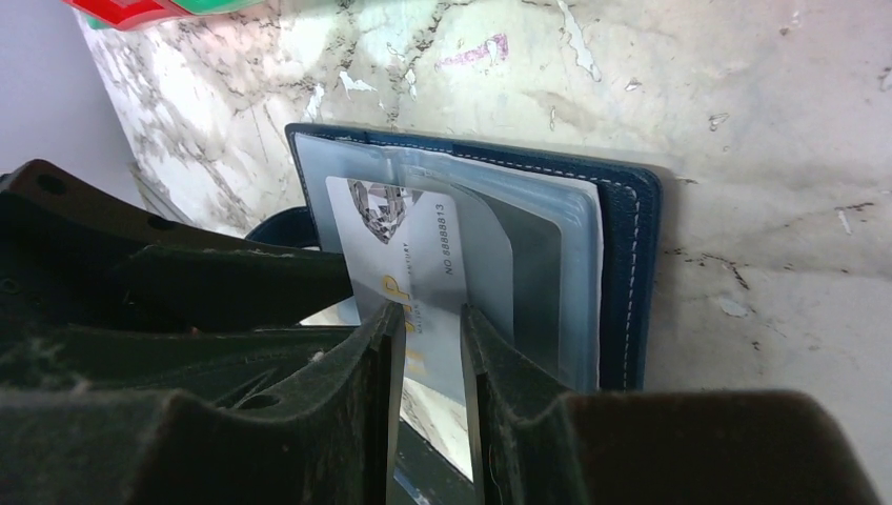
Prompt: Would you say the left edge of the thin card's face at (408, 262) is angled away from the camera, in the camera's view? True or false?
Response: True

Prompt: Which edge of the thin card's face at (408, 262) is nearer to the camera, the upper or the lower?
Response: The upper edge

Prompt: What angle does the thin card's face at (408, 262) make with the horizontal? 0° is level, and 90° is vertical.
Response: 8 degrees

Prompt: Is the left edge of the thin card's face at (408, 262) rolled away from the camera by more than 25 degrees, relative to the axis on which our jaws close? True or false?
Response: True

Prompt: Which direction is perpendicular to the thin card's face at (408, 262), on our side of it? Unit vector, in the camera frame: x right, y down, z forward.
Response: [-0.61, 0.43, -0.66]

